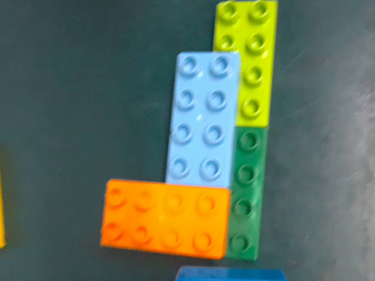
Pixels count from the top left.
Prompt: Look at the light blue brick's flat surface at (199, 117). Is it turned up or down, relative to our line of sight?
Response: up

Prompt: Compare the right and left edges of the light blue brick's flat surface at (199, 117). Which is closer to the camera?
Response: right

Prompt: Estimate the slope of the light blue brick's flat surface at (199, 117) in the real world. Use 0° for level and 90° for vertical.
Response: 3 degrees

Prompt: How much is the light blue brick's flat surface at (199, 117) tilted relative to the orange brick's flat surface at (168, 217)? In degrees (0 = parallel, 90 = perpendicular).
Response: 3 degrees

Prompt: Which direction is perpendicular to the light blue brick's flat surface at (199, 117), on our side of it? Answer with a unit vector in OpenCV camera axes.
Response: [-0.34, -0.27, -0.90]

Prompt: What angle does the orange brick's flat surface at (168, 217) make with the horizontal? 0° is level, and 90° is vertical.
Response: 2 degrees

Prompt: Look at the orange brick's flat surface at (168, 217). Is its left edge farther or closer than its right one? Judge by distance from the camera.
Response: farther

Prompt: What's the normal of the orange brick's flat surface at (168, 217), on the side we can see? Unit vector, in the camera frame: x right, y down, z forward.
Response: [-0.30, -0.23, -0.92]

